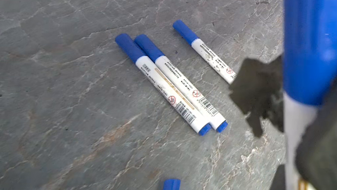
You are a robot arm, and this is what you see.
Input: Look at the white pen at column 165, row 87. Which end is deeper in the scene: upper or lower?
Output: upper
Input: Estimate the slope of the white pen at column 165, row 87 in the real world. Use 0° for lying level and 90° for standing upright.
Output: 1°
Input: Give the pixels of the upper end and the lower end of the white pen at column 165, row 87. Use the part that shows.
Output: column 119, row 35 and column 206, row 133
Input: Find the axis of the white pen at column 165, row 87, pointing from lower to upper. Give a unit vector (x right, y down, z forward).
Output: [-0.61, -0.72, 0.33]
